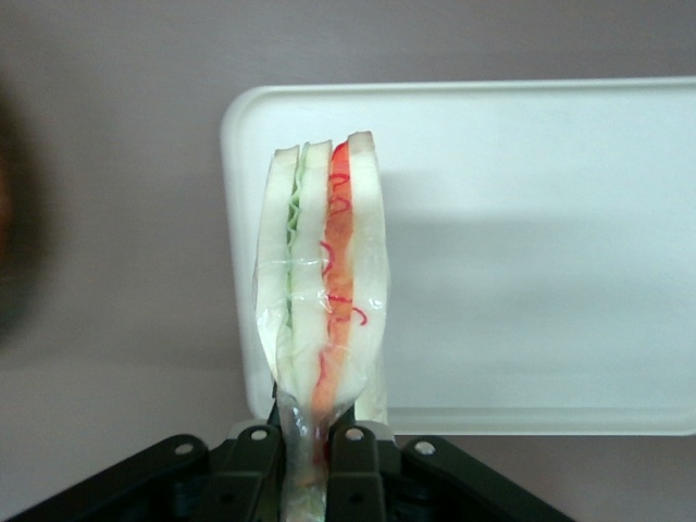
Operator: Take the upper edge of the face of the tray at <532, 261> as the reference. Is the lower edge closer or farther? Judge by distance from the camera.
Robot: Farther
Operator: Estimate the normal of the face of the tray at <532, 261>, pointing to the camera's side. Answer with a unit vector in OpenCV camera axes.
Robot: (-0.04, 0.27, -0.96)
